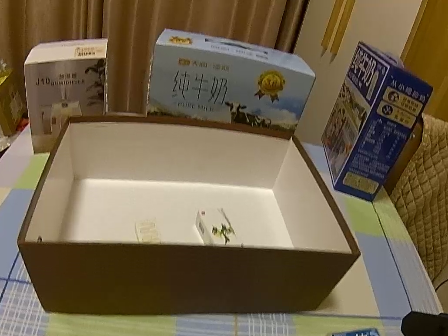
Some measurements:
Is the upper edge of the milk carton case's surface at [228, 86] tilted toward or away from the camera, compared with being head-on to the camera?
Toward
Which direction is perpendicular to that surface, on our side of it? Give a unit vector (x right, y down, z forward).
(0.03, 0.55, -0.83)
